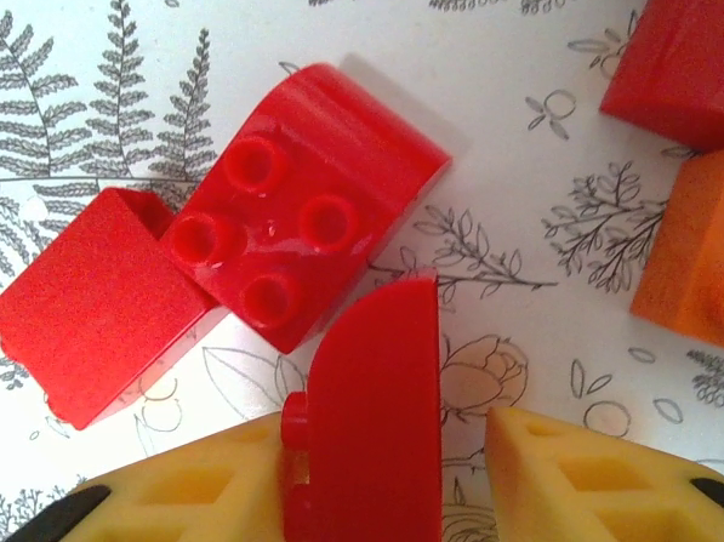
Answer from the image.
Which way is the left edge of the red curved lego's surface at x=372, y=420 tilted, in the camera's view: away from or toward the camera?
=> away
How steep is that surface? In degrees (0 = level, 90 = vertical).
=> 4 deg
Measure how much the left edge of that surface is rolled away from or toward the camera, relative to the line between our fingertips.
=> 7 deg away
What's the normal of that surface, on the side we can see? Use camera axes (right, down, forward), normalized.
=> [-0.18, 0.00, -0.98]
